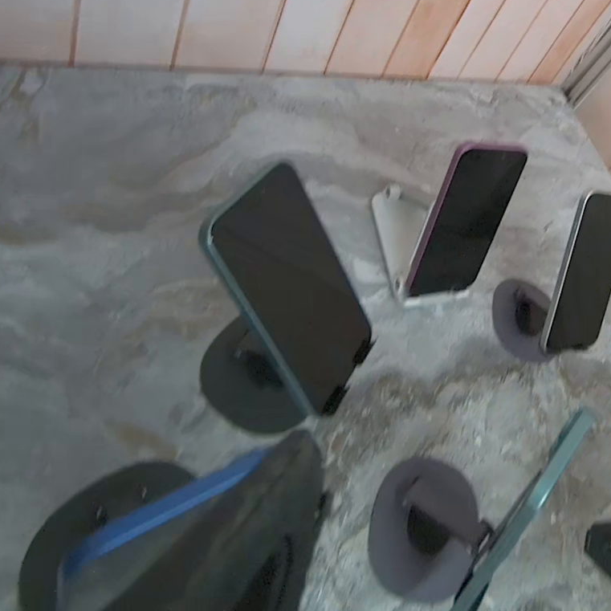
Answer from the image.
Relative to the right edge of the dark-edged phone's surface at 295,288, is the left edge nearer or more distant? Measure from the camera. Nearer.
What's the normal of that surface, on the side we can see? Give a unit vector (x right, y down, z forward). x=0.74, y=0.07, z=-0.67
